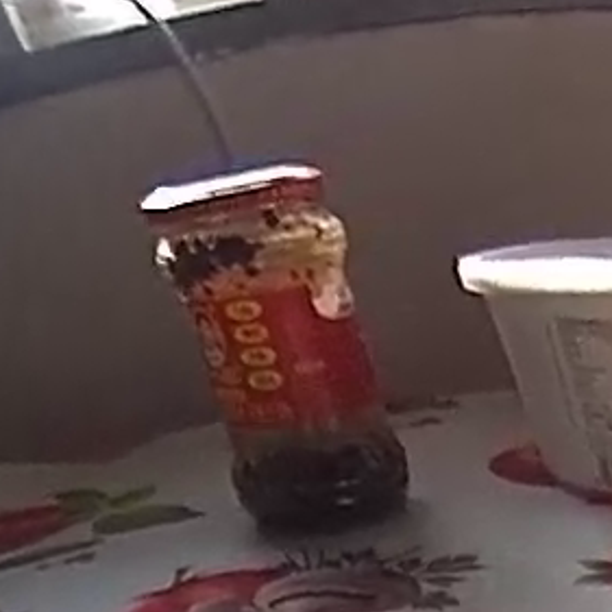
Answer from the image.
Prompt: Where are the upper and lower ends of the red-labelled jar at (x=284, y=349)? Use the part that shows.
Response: (x=220, y=170) and (x=338, y=532)

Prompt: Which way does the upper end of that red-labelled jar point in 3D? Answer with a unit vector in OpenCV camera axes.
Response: (-0.24, -0.96, -0.15)

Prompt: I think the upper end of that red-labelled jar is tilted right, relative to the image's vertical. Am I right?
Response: No.

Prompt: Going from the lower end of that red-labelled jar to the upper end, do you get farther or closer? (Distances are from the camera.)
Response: Closer.

